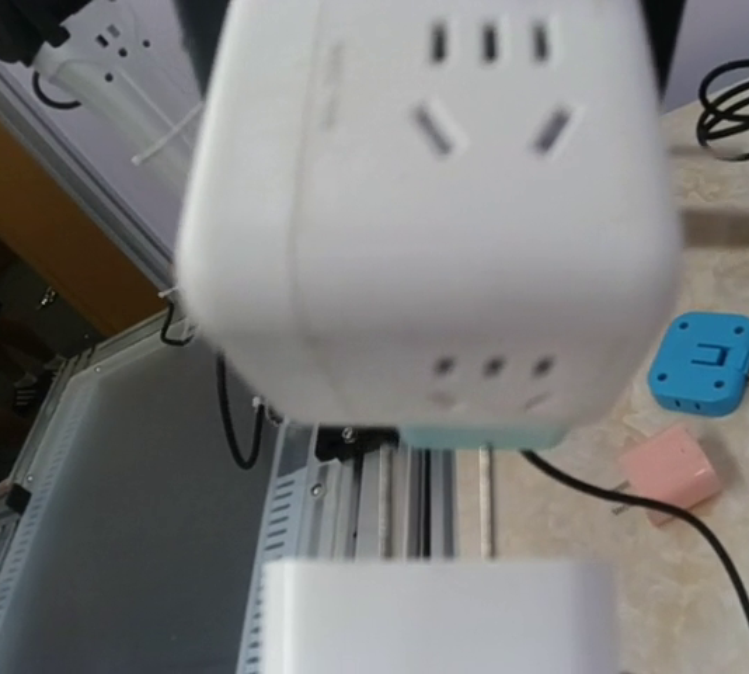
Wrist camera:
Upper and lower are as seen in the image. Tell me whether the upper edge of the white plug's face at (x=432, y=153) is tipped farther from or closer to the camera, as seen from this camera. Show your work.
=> Normal (right, down, forward): [-0.13, -0.45, -0.89]
Result: Farther from the camera.
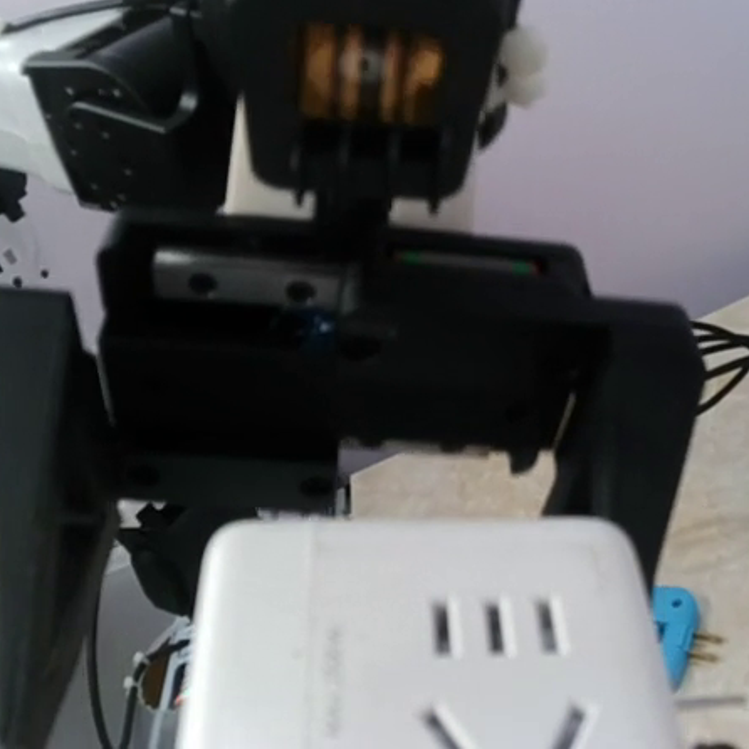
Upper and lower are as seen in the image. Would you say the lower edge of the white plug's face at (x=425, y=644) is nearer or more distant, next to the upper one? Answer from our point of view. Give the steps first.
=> Normal (right, down, forward): [0.01, -0.80, -0.60]
Result: Nearer.
